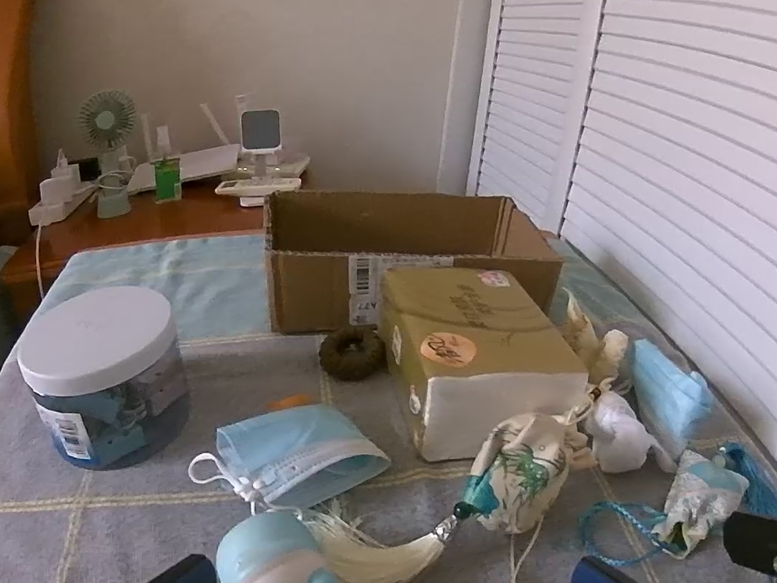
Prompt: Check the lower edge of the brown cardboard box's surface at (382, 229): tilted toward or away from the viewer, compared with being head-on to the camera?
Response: away

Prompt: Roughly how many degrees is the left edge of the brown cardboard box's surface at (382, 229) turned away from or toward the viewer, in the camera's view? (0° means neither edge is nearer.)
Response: toward by 9°

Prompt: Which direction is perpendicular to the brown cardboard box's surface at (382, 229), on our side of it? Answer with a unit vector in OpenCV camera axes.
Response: x=0.16, y=0.36, z=-0.92

